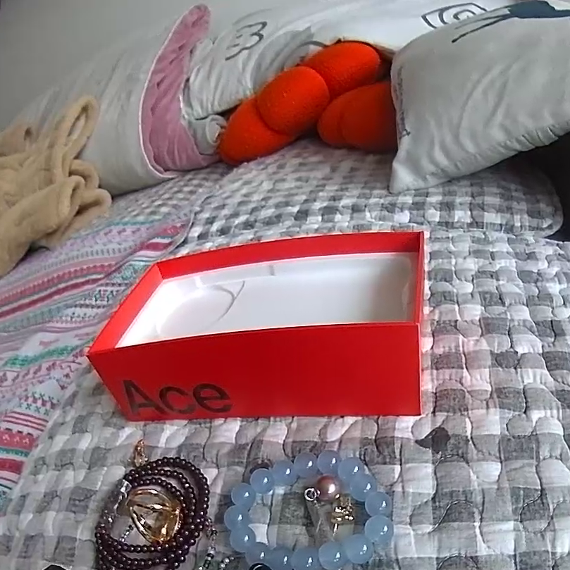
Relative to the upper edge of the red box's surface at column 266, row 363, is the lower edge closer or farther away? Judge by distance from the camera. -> farther away
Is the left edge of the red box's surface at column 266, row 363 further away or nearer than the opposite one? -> further away
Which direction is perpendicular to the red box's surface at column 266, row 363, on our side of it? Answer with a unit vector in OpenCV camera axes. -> (-0.25, 0.55, -0.80)
